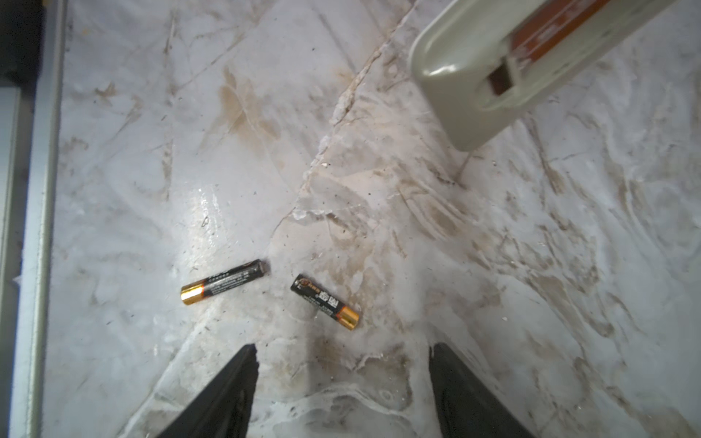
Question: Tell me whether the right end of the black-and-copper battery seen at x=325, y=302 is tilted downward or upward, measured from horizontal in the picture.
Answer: down

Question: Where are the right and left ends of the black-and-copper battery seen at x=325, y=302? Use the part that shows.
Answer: x=356, y=324 and x=295, y=279

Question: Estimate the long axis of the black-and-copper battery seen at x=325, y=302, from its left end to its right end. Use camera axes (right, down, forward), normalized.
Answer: (0.82, 0.57, 0.04)

